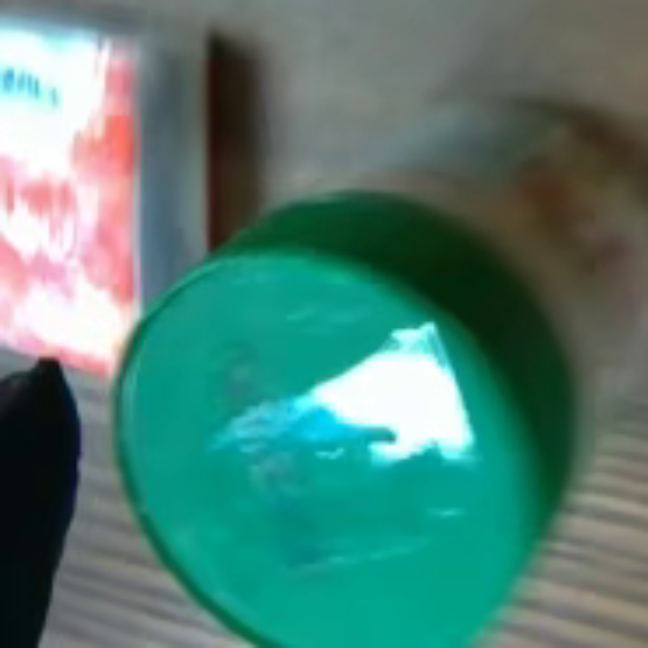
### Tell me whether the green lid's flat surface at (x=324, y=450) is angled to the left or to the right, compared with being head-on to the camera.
To the left

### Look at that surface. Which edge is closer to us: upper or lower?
The upper edge

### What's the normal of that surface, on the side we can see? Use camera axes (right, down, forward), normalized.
x=-0.46, y=0.40, z=-0.79

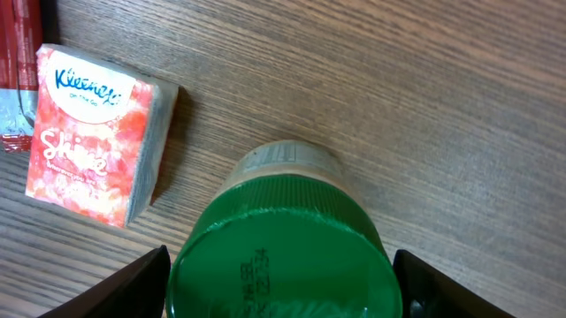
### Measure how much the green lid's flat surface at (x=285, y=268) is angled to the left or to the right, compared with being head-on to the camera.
To the left by 1°

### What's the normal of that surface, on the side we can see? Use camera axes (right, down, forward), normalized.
x=-0.02, y=0.24, z=-0.97

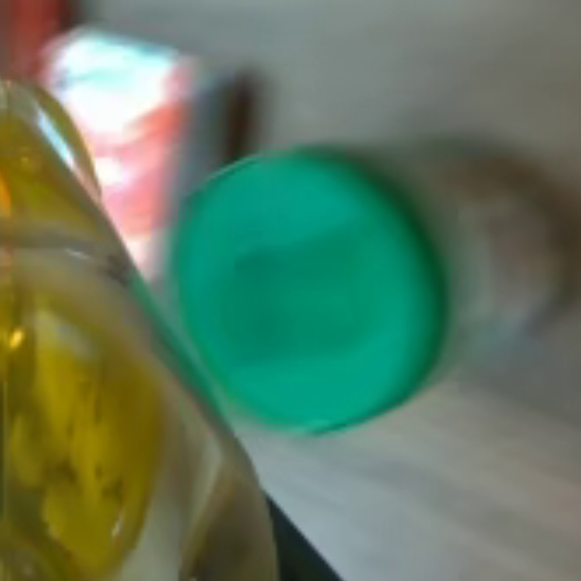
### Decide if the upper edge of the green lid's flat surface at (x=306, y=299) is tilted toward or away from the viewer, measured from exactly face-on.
Toward the viewer

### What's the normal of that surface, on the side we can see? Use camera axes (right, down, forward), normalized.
x=-0.48, y=0.19, z=-0.86

